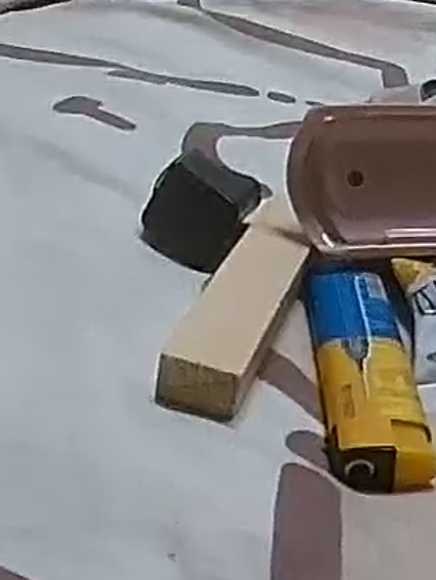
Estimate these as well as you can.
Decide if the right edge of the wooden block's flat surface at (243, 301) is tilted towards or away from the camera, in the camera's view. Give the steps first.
Normal (right, down, forward): [0.10, -0.86, -0.50]
Result: Away
